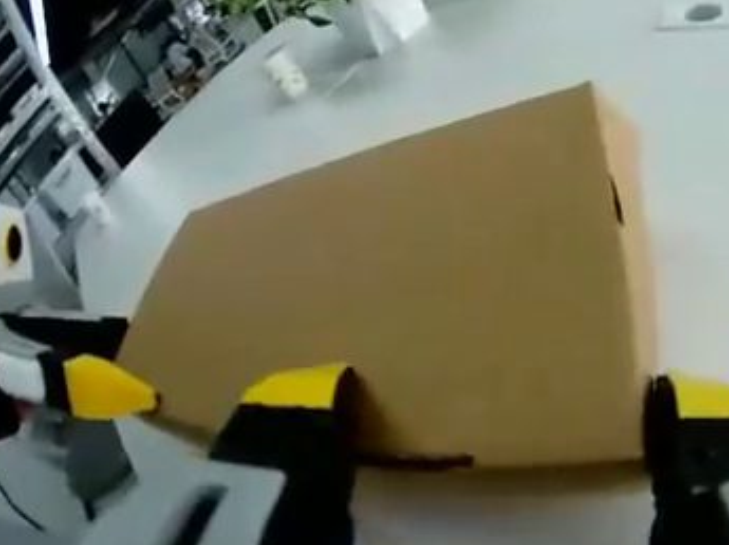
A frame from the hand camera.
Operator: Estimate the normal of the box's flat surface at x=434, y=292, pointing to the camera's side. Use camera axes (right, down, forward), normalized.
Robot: [-0.56, -0.56, -0.62]
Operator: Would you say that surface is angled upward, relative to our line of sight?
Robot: yes
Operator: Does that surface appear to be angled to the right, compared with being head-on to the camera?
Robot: no
